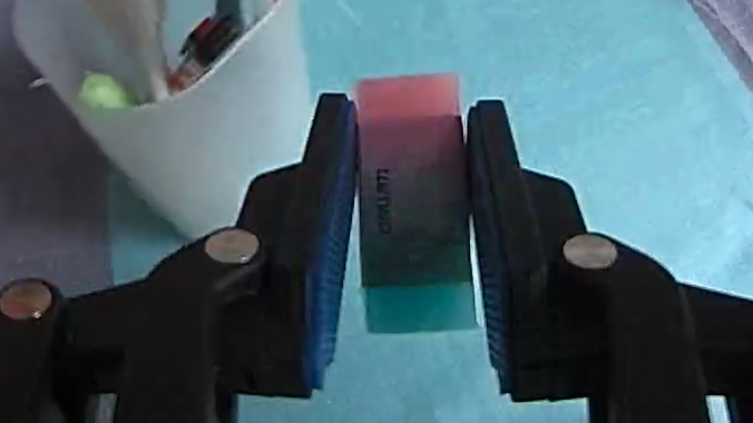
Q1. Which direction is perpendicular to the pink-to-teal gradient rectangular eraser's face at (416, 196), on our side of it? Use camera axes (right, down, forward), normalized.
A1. [-0.13, -0.05, -0.99]

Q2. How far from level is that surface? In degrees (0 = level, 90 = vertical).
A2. 20 degrees

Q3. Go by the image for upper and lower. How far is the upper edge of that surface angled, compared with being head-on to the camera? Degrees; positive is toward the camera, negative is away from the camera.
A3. -4

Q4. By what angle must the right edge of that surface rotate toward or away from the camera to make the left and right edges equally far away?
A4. turn it 4 degrees away from the camera

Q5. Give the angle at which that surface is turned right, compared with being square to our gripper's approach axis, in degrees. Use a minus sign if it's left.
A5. -6

